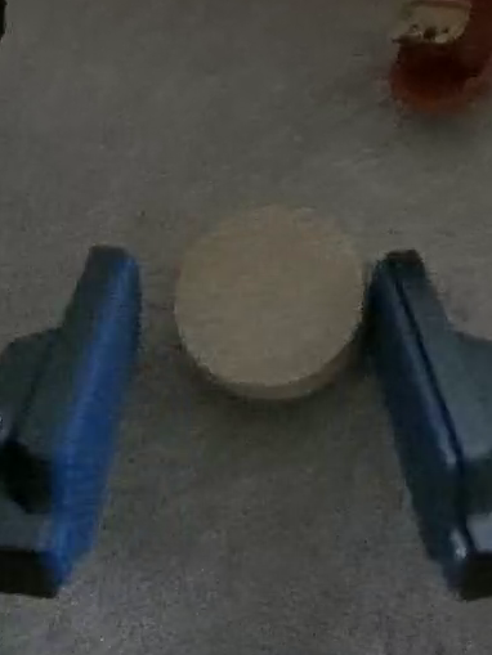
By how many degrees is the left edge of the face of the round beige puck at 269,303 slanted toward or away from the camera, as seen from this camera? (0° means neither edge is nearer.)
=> 8 deg away from the camera
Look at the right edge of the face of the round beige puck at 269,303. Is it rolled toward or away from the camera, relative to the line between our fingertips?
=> toward the camera
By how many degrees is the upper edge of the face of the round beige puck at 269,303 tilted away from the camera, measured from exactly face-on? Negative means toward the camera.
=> 18
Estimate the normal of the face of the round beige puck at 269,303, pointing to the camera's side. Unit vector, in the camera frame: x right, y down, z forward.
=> x=-0.15, y=-0.28, z=-0.95
